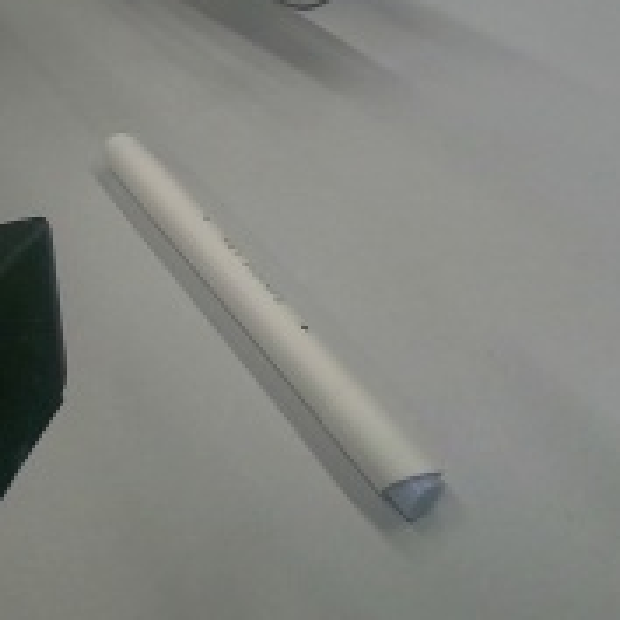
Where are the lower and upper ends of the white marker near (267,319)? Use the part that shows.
(428,509) and (112,136)
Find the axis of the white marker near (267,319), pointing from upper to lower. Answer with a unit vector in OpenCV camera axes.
x=0.58, y=0.63, z=-0.52
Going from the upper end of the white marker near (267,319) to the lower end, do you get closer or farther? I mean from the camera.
Closer
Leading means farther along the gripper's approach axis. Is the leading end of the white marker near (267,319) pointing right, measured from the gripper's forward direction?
No
